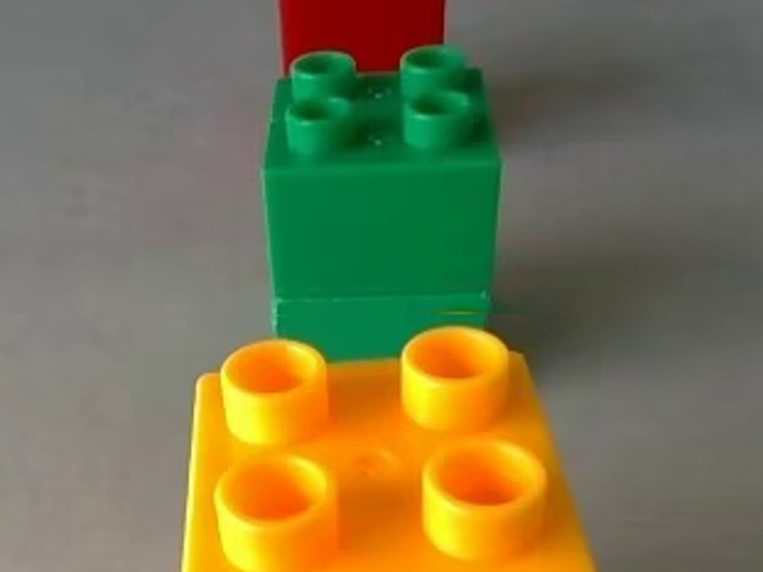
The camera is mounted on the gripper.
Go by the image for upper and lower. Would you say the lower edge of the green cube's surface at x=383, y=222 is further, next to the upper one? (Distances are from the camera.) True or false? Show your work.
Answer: Normal (right, down, forward): x=0.07, y=0.53, z=-0.84
Result: true
